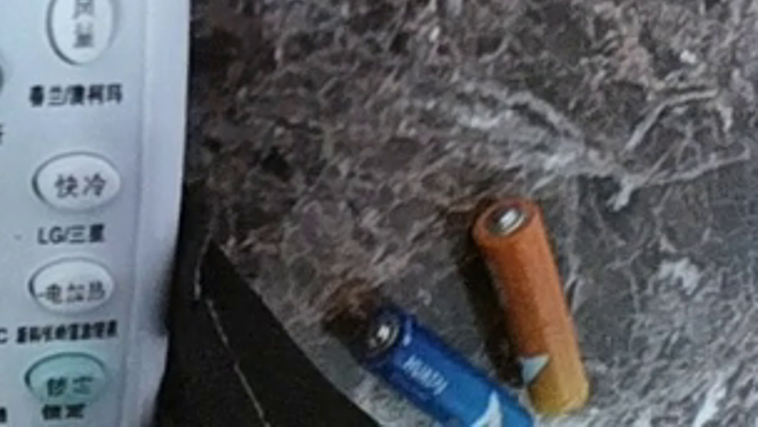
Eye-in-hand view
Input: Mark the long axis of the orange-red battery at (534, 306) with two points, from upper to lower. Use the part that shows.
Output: (499, 201) and (566, 413)
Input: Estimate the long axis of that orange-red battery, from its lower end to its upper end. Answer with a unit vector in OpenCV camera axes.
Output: [-0.36, -0.77, -0.53]
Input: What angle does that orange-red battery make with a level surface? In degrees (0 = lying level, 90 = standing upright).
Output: 2°
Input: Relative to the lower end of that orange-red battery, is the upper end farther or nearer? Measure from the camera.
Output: Nearer
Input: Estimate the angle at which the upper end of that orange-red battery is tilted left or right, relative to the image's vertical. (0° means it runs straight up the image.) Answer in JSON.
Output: {"direction": "left", "degrees": 17}
